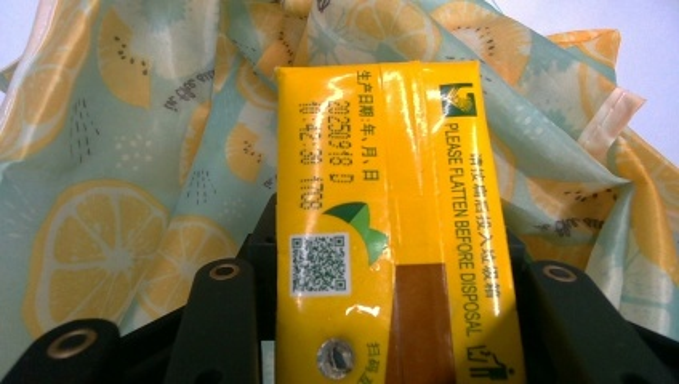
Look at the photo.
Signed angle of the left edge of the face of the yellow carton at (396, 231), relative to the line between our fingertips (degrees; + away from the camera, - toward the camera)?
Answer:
0
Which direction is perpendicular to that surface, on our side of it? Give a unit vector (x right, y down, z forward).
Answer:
[0.01, -0.22, -0.98]
